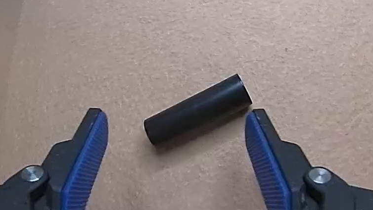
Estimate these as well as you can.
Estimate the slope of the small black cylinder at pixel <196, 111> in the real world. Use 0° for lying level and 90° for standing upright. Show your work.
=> Ends: left <146, 133>; right <245, 88>
Axis, right to left (right, down, forward): [-0.90, 0.41, 0.15]
Up: [-0.27, -0.20, -0.94]
Result: 1°
